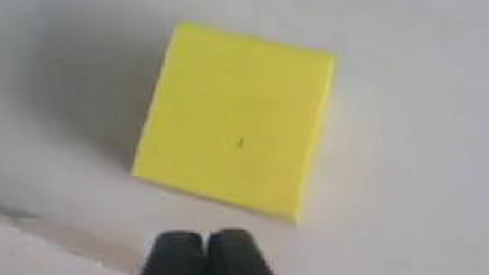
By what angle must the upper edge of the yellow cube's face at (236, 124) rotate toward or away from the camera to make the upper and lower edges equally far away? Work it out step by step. Normal (right, down, forward): [-0.10, -0.19, -0.98]
Result: turn it toward the camera by 12 degrees
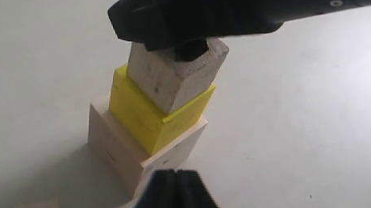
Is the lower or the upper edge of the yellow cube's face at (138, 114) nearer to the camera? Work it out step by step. Normal (right, down, forward): [-0.70, 0.47, -0.54]
Result: upper
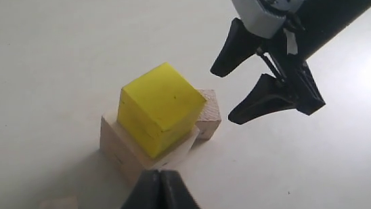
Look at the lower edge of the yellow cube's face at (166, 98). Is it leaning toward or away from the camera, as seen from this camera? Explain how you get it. Normal (right, down, forward): [0.22, -0.55, -0.80]
Result: toward
